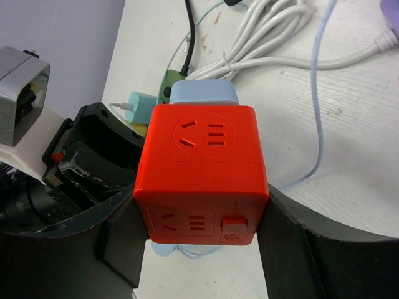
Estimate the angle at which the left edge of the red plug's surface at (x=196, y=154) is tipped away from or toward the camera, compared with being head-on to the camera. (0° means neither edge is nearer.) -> Away from the camera by 3 degrees.
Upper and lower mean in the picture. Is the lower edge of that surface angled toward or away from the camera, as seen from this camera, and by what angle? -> Toward the camera by 37 degrees.
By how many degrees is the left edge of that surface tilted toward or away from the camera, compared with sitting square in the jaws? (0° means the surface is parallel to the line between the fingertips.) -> Away from the camera by 1 degree.
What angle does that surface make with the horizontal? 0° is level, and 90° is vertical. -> 54 degrees.
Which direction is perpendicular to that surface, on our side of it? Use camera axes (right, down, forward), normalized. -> x=-0.03, y=-0.61, z=-0.79
